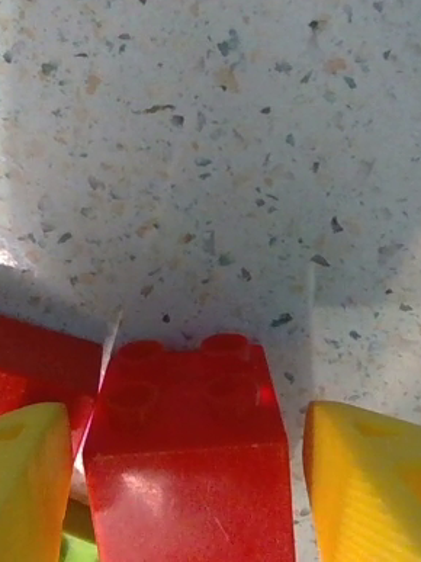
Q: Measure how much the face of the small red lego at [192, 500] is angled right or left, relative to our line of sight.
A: 1° right
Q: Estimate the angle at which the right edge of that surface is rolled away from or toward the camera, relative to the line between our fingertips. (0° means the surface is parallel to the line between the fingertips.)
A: 0°
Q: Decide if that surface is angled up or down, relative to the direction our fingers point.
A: Up
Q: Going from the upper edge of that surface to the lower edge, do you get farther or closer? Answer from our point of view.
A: Farther
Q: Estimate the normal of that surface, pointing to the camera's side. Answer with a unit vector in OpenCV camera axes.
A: (0.04, 0.30, -0.95)
